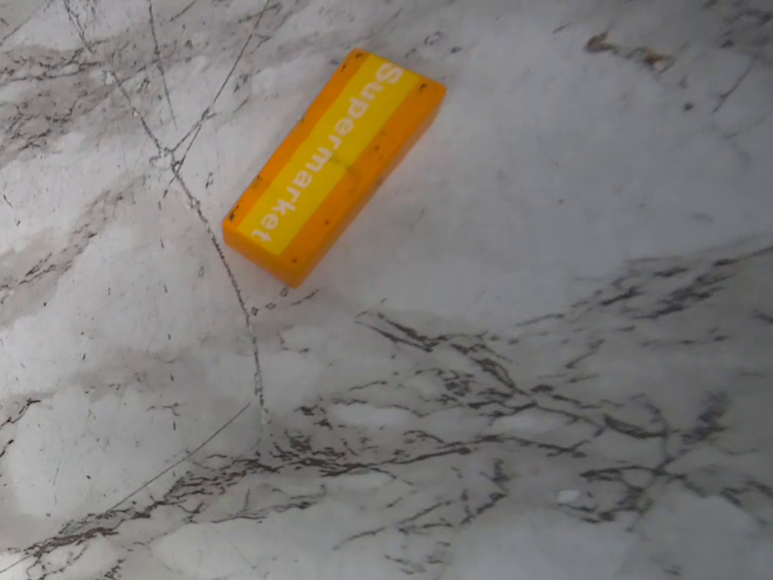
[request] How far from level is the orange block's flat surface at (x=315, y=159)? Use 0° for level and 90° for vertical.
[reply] 2°
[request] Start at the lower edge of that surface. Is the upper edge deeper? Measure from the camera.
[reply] yes
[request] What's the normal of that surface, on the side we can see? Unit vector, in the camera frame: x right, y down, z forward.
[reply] [0.11, -0.37, -0.92]
